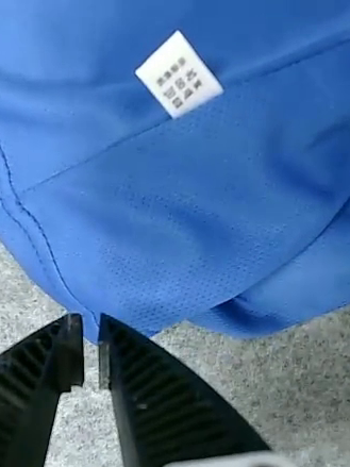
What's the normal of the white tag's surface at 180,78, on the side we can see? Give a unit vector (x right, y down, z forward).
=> (0.10, 0.27, -0.96)
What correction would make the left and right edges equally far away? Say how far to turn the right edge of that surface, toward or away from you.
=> turn it toward me by 6 deg
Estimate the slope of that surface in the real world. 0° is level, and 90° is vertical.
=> 1 deg
